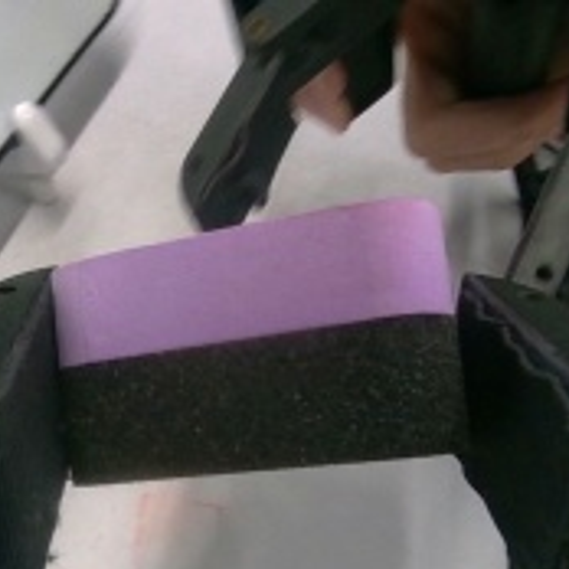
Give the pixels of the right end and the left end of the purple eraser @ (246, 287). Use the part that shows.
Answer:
(448, 253) and (52, 320)
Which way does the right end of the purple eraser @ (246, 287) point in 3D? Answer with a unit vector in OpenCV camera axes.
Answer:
[0.99, -0.16, -0.04]
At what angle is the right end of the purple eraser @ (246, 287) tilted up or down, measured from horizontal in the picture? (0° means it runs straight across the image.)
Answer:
10 degrees up
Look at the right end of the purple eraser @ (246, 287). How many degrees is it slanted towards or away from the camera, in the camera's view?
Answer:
6 degrees towards the camera
